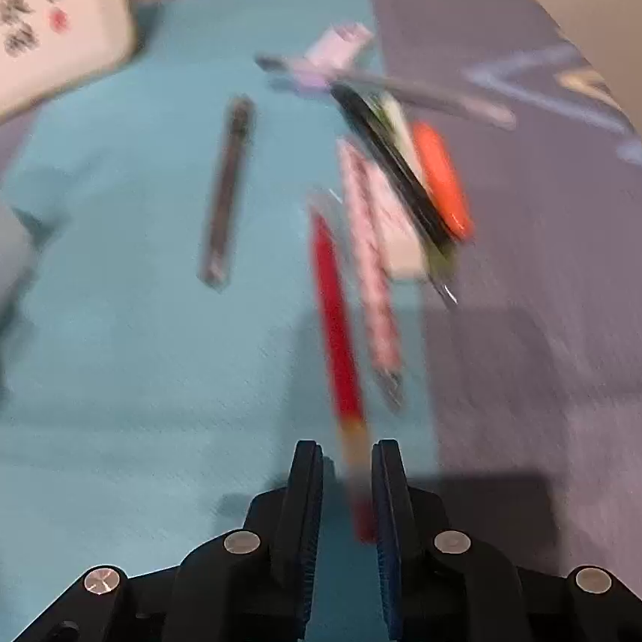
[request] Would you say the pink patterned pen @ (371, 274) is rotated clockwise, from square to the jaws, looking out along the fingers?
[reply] no
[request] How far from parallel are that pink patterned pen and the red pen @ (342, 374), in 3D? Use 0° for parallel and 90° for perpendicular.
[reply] 4 degrees
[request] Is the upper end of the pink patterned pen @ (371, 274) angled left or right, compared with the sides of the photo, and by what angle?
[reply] 10 degrees left
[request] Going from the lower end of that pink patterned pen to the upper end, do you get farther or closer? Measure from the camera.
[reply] farther
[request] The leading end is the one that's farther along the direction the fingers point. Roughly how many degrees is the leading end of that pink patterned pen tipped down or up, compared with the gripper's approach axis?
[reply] 52 degrees up
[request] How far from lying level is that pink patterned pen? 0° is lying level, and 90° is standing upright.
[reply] 5 degrees
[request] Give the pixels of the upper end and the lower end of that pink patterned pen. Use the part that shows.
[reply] (345, 139) and (395, 409)
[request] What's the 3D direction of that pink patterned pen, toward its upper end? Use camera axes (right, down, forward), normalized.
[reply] x=-0.11, y=-0.90, z=0.43
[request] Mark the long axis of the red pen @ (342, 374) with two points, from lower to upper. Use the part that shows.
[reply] (368, 542) and (317, 205)
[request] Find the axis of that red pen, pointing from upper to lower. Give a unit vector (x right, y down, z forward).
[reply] x=0.12, y=0.87, z=-0.48
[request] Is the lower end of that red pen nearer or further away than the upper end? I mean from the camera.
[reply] nearer
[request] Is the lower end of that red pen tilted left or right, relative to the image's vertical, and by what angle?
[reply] 9 degrees right
